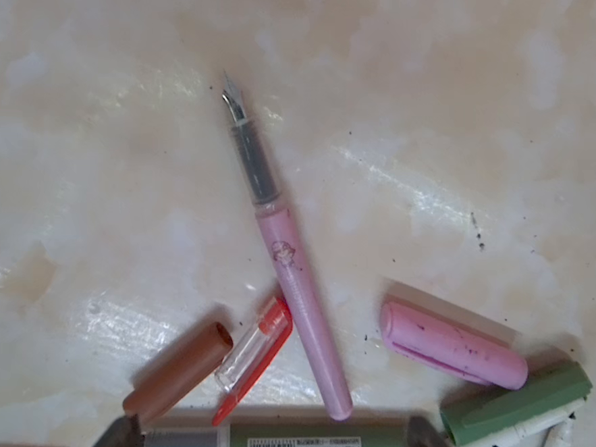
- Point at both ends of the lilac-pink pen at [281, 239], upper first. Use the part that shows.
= [224, 75] and [344, 419]
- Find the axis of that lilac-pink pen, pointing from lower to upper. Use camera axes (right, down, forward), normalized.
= x=-0.33, y=-0.90, z=-0.28
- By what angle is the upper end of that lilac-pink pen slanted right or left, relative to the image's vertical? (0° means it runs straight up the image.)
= Left by 19 degrees
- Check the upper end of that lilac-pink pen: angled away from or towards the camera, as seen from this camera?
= Towards
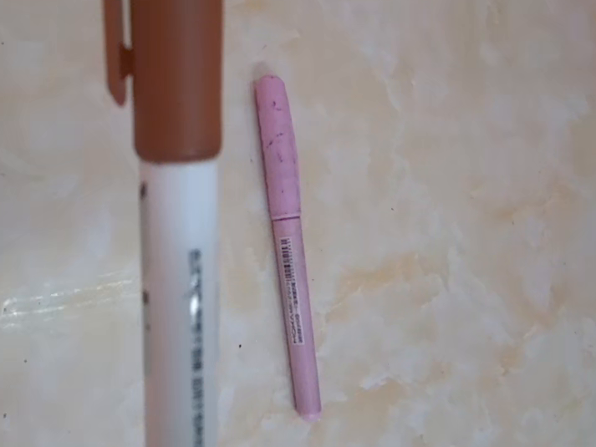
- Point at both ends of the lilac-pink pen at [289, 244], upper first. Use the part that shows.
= [271, 75] and [308, 420]
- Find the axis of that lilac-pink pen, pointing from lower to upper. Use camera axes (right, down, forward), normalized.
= x=-0.11, y=-0.99, z=0.00
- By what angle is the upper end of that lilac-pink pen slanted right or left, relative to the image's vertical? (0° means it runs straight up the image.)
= Left by 6 degrees
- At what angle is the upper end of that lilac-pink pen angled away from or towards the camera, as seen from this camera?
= Towards by 2 degrees
